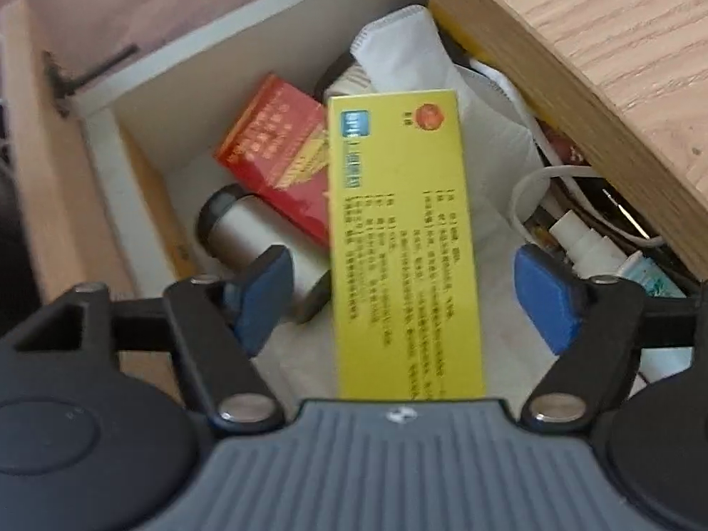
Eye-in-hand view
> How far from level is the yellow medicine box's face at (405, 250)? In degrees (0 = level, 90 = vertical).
11 degrees
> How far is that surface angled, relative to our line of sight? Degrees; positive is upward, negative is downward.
9
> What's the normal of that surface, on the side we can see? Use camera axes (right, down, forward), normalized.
(-0.12, -0.13, -0.98)
